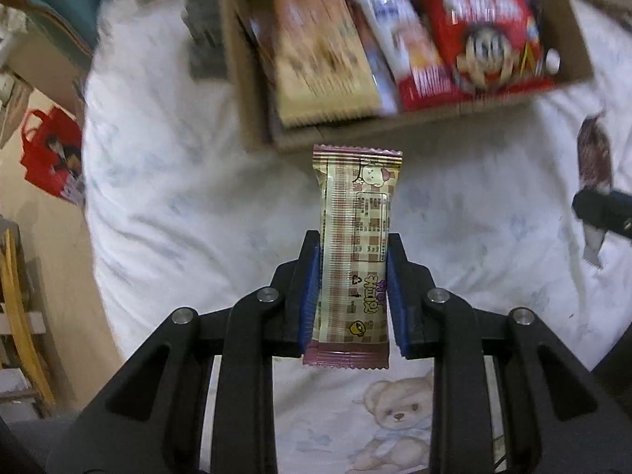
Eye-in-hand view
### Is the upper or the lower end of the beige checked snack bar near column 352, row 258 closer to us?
upper

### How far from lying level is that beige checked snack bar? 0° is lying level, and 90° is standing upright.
8 deg

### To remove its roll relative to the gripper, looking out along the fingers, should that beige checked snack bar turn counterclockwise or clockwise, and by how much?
turn it 4 deg CCW

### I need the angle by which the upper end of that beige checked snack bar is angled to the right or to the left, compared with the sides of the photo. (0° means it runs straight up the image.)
4 deg right

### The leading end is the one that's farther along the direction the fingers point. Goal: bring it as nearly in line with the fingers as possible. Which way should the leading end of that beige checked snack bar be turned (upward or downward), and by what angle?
turn it 65 deg down

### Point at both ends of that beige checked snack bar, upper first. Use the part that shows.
column 360, row 147 and column 345, row 368

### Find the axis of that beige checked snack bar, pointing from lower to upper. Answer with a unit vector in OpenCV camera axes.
[0.07, -0.99, -0.08]

